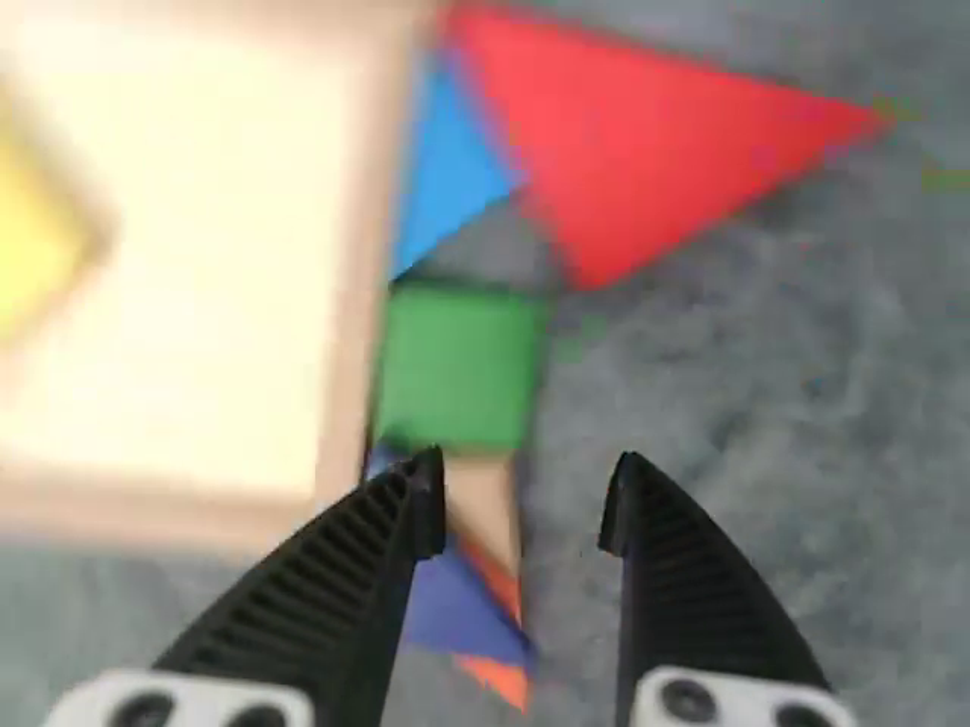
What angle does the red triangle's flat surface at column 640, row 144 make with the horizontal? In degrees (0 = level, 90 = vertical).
3°
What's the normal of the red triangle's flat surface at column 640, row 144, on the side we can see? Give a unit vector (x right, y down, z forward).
[0.01, 0.33, -0.94]
